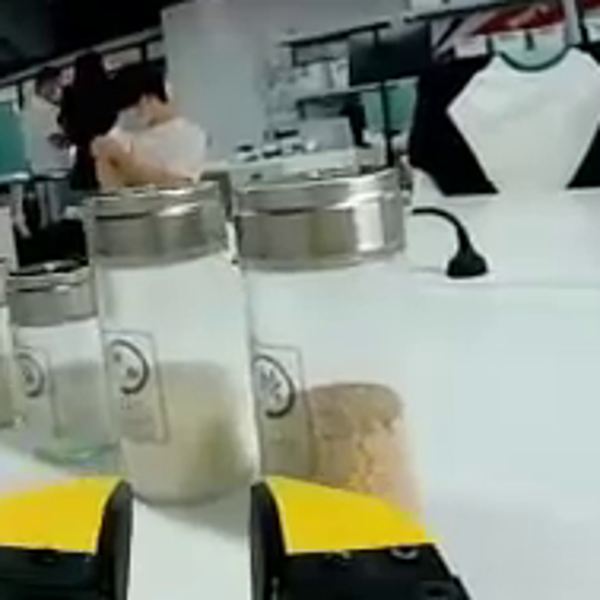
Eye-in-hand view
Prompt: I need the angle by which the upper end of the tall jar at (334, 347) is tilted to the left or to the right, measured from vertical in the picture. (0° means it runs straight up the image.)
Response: to the left by 5 degrees

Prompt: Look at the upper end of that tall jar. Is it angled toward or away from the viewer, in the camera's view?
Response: toward the viewer

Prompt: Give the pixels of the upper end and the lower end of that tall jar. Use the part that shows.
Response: (316, 176) and (346, 517)

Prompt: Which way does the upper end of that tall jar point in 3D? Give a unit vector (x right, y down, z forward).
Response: (-0.11, -0.97, -0.21)

